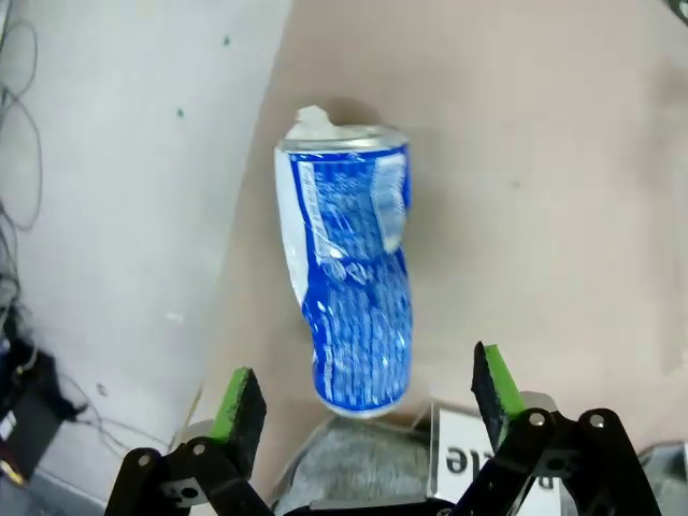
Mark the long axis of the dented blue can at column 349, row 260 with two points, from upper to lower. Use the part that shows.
column 324, row 103 and column 372, row 416
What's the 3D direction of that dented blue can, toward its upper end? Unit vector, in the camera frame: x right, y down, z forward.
[-0.14, -0.90, -0.41]
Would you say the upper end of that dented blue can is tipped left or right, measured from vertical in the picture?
Left.
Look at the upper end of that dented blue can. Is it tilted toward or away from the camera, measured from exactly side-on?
Toward.
